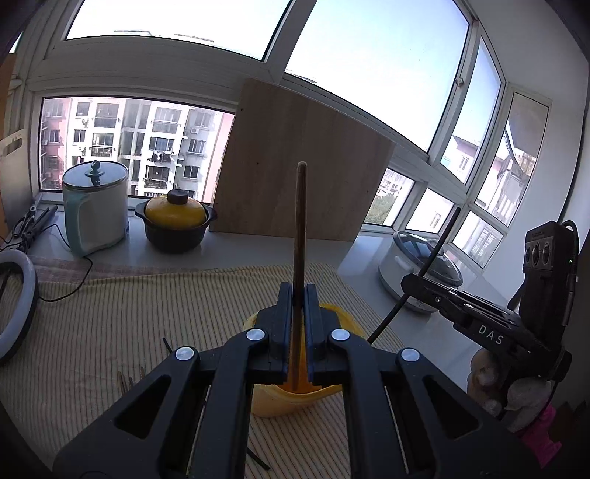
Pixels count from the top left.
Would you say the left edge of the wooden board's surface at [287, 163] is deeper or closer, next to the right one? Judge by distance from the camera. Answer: closer
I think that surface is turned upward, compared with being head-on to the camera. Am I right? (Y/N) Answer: N
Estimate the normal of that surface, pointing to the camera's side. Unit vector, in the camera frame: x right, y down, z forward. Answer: (0.43, 0.52, -0.74)
